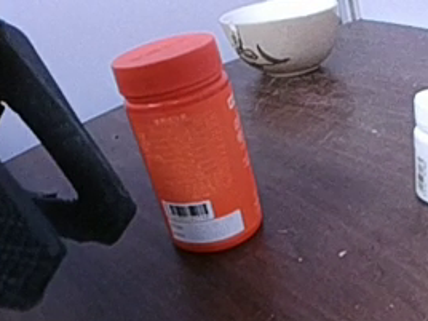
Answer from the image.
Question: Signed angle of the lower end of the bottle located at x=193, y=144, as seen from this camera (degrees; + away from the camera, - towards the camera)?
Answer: 22

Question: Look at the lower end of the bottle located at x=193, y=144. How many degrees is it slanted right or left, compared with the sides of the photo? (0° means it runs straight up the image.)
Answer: right by 16 degrees

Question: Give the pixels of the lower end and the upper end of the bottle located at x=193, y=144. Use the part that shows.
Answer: x=221, y=250 and x=161, y=39

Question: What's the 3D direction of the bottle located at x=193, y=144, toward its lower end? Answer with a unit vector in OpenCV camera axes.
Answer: x=0.22, y=0.89, z=0.39

